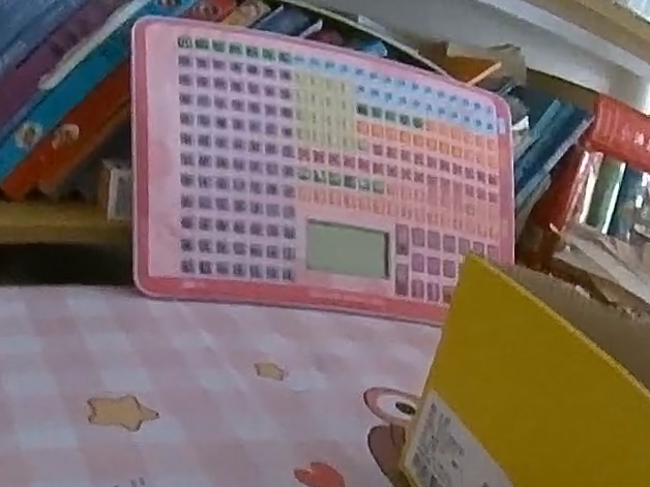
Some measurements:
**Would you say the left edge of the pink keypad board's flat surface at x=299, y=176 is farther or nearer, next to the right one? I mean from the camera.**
Nearer.

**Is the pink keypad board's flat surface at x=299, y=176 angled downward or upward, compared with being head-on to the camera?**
Upward.

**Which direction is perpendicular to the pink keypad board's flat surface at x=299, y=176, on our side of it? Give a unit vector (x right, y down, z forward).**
(0.46, -0.11, -0.88)

